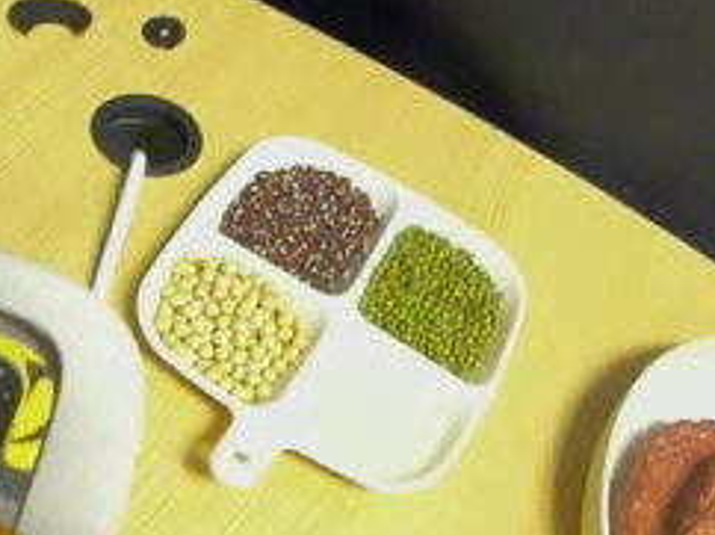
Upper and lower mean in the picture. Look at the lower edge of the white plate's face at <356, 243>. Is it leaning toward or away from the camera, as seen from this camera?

toward the camera

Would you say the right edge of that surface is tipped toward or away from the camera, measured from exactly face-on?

away from the camera

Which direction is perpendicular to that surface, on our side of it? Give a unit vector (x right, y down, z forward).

[0.39, -0.54, -0.75]

